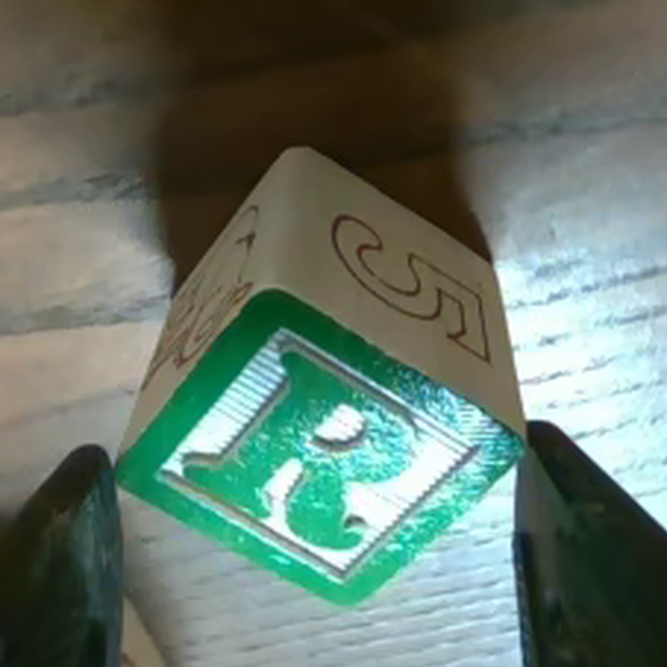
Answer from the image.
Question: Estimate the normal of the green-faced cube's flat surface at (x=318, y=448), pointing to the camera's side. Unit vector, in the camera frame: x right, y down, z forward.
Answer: [-0.01, 0.49, -0.87]

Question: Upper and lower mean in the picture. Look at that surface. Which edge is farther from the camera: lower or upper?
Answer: The lower edge

